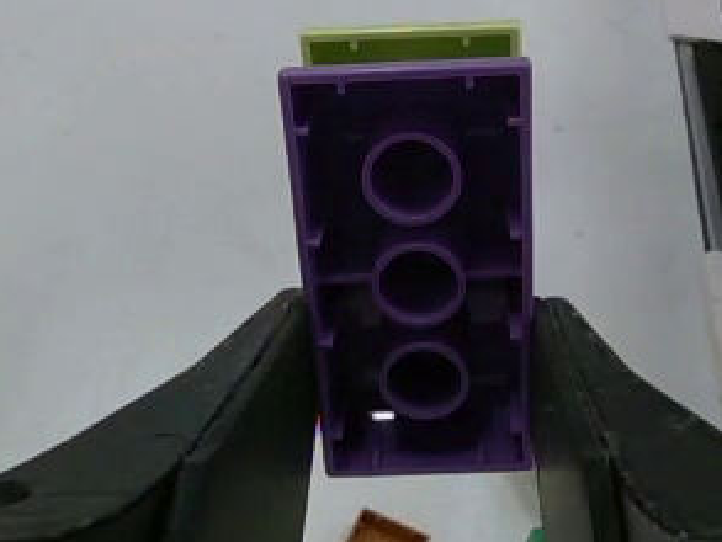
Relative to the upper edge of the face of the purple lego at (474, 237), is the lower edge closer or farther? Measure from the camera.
farther
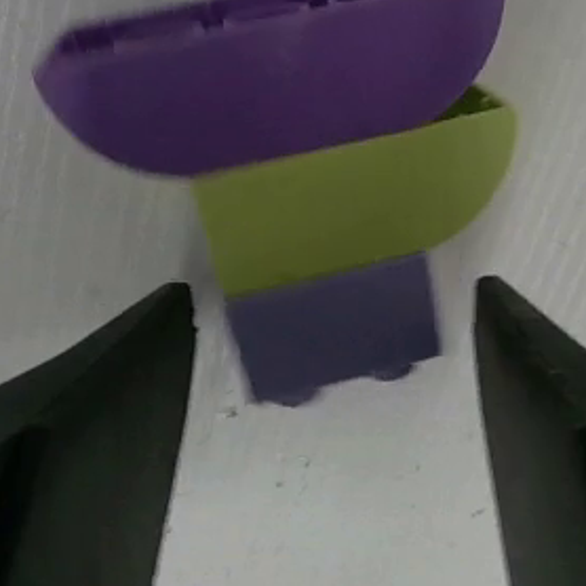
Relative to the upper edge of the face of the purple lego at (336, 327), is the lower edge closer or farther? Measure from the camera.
farther
